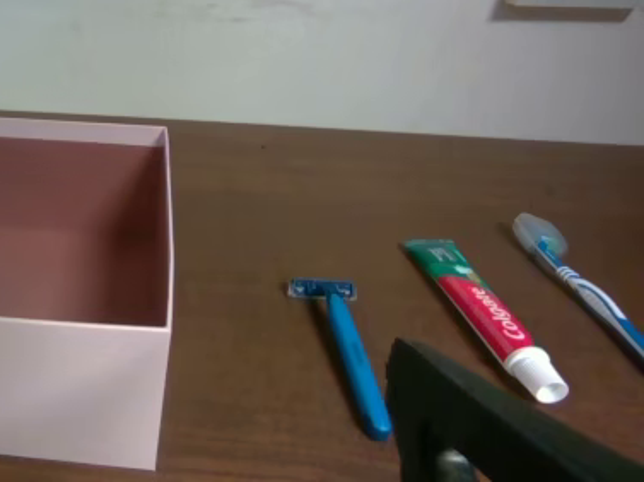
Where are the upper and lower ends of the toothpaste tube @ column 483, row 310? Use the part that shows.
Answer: column 420, row 234 and column 559, row 400
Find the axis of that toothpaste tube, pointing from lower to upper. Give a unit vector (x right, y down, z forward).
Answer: x=-0.25, y=-0.53, z=0.81
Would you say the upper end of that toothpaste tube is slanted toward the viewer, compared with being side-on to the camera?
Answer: Nope
